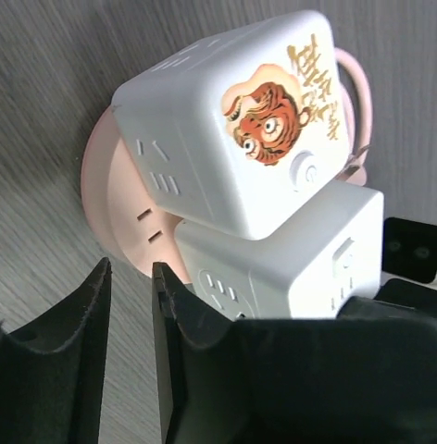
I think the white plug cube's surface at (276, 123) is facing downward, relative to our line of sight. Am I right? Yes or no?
yes
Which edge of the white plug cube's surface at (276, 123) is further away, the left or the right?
right
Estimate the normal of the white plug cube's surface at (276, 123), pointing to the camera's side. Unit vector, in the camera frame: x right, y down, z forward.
[0.60, 0.30, -0.74]
